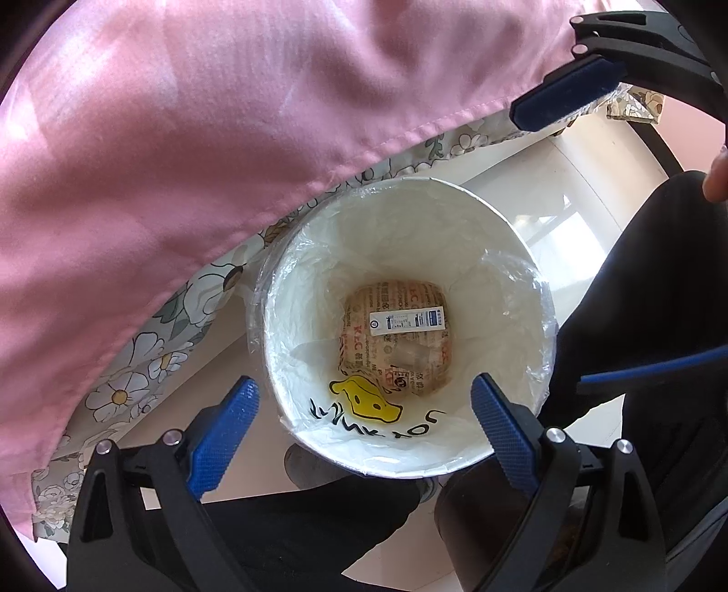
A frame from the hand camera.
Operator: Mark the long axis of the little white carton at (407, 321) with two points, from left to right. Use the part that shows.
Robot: (369, 324) and (444, 318)
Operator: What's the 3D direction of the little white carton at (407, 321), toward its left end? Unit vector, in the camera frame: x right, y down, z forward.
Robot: x=-0.99, y=0.09, z=0.07
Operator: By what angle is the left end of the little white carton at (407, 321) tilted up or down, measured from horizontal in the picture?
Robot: Down by 5 deg.
